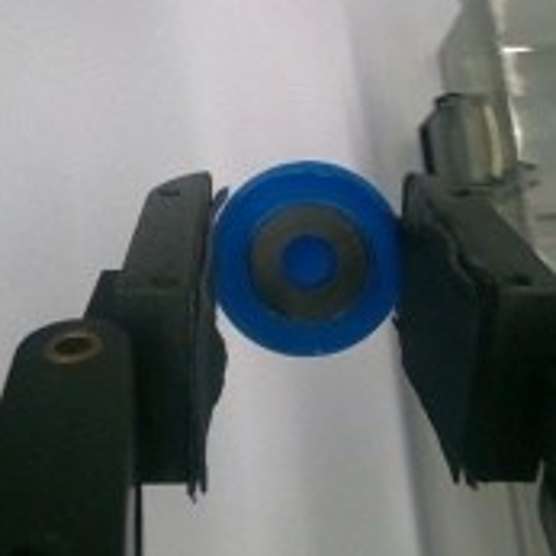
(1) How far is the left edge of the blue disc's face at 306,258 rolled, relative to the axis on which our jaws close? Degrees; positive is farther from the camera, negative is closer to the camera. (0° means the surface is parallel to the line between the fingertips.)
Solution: 3
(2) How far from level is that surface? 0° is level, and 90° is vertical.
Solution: 20°
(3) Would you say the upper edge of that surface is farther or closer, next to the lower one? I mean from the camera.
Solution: closer
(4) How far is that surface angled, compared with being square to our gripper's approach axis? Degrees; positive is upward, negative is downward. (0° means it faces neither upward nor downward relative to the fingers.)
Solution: 13
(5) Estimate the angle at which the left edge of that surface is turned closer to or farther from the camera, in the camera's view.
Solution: closer by 3°
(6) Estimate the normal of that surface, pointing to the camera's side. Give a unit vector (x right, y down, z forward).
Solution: [0.01, 0.21, -0.98]
